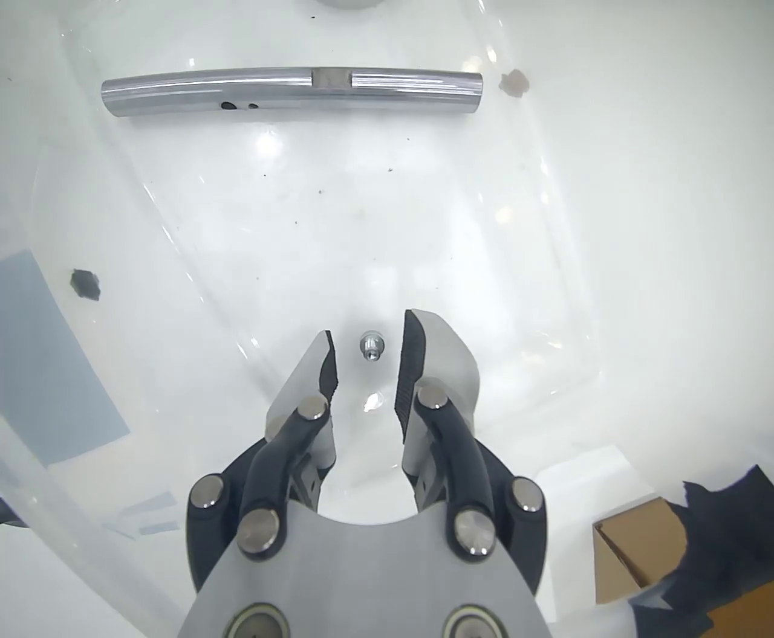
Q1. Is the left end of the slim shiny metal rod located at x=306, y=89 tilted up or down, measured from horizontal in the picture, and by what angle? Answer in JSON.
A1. {"direction": "down", "degrees": 1}

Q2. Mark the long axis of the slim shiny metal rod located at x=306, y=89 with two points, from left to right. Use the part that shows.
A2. x=102, y=99 and x=481, y=93

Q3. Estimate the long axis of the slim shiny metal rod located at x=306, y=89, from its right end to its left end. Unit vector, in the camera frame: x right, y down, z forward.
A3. [-1.00, 0.03, -0.08]

